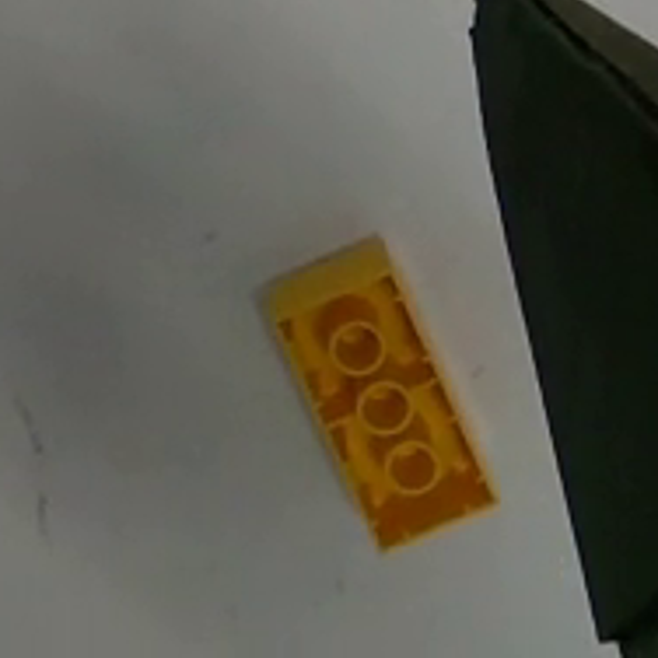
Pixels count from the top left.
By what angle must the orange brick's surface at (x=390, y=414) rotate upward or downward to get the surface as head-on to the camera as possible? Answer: turn it 25 degrees up
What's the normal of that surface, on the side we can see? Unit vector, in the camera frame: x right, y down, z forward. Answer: [0.04, 0.37, -0.93]
